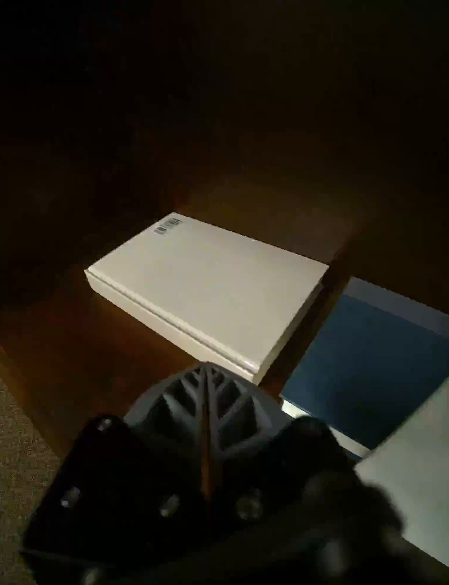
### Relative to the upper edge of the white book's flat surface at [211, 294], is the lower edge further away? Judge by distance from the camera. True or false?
false

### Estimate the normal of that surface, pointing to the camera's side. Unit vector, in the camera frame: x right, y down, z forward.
[-0.05, -0.71, -0.71]

